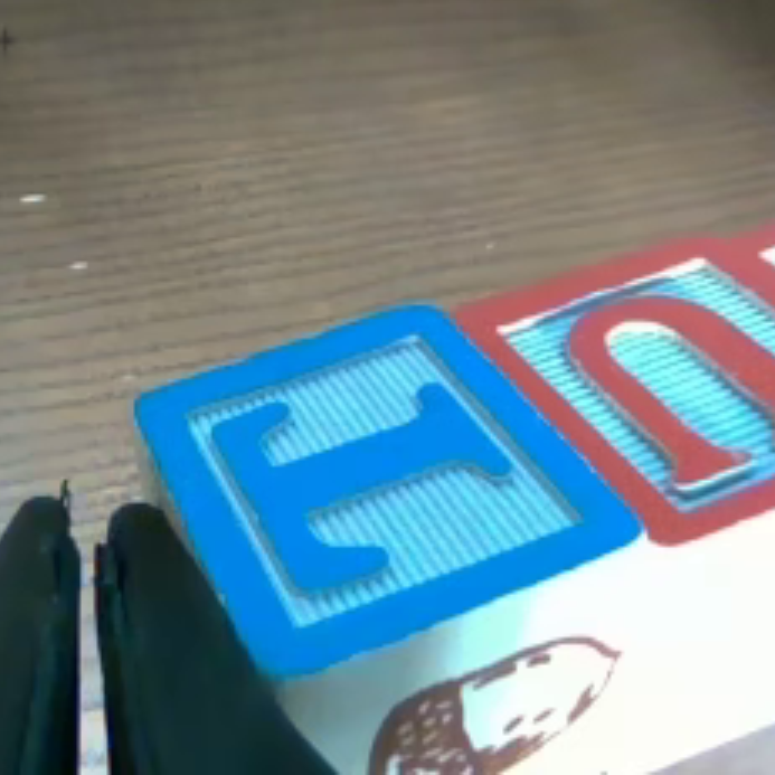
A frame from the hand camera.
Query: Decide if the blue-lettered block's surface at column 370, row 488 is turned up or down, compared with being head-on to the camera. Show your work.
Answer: Normal (right, down, forward): [0.07, -0.68, -0.73]
Result: up
